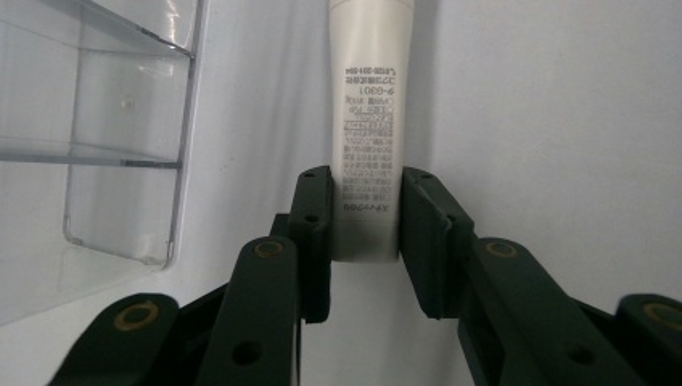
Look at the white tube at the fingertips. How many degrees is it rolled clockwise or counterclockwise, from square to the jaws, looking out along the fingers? Clockwise by 3 deg
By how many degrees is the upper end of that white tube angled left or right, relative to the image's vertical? Right by 3 deg
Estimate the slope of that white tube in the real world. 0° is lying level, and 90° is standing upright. 6 deg
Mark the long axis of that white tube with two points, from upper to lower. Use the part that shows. [375, 0] and [361, 261]
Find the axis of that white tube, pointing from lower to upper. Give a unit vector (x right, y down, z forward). (0.04, -0.98, -0.17)
